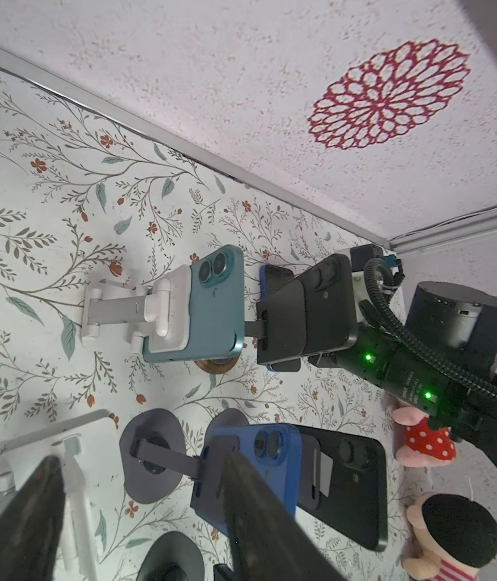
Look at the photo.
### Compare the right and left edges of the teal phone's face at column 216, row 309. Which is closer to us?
The right edge.

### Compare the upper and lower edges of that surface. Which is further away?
The upper edge.

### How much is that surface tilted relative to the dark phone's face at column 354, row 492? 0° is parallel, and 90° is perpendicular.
19°.

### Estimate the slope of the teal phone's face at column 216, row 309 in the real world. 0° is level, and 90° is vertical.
85°.

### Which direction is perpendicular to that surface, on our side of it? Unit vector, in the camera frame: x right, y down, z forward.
x=-0.74, y=-0.18, z=-0.65

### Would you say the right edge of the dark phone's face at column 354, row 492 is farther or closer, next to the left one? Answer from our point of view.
Closer.

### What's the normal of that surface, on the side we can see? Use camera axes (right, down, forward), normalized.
x=-0.91, y=-0.19, z=-0.36

